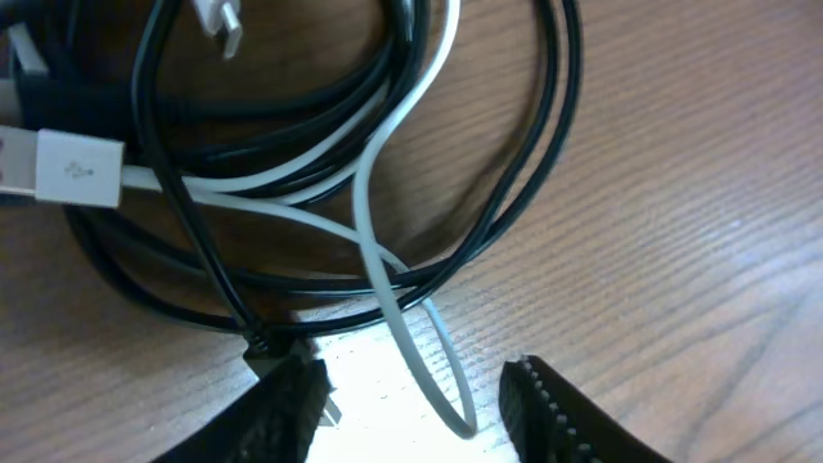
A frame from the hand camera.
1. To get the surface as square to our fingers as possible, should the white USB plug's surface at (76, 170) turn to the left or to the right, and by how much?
Turn it left by 25°.
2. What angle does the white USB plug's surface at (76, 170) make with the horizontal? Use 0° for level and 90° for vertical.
10°.
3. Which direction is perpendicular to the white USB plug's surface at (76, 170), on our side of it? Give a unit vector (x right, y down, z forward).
(0.41, 0.25, -0.88)
